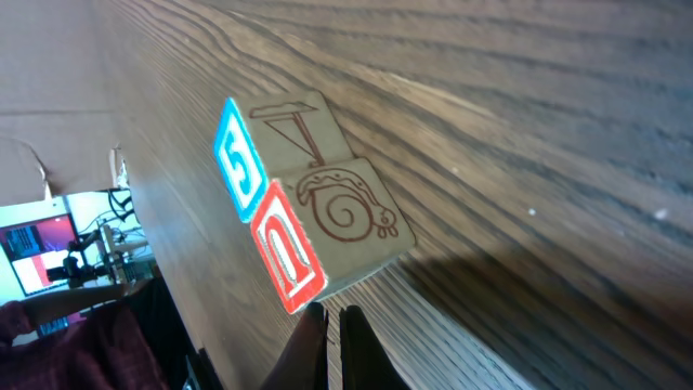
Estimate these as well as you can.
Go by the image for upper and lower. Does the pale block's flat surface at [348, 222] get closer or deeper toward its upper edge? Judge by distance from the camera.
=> Deeper
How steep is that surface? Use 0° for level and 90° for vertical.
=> 87 degrees
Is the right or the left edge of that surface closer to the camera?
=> The left edge
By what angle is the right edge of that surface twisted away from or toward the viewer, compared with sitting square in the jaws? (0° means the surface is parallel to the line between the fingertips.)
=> 23 degrees away from the viewer
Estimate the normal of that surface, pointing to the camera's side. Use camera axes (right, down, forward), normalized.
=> x=0.40, y=-0.49, z=-0.78
